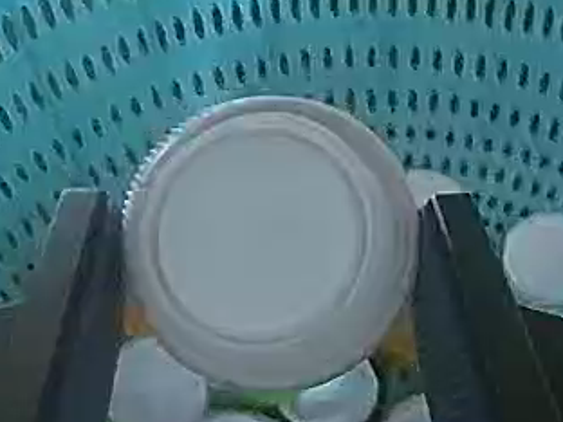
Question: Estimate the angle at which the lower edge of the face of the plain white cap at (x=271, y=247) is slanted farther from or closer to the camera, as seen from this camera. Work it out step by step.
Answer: Normal (right, down, forward): (0.00, -0.03, -1.00)
Result: 0 deg

